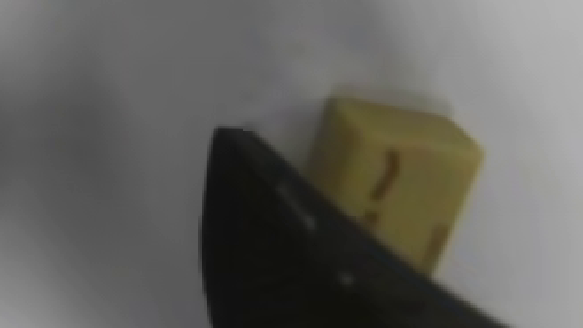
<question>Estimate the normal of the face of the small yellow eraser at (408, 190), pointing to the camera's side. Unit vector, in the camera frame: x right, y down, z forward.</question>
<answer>(0.23, 0.50, -0.84)</answer>
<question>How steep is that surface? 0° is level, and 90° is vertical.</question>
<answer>4 degrees.</answer>
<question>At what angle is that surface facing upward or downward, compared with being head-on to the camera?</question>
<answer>33 degrees down.</answer>
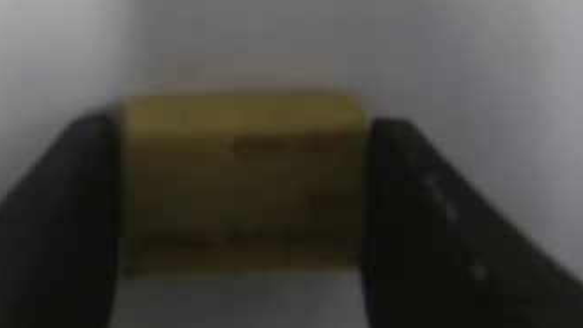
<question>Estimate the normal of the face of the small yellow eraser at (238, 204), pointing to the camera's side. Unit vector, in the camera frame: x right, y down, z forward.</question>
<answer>(0.14, 0.29, -0.95)</answer>
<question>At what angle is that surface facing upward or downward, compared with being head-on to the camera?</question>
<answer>19 degrees down.</answer>
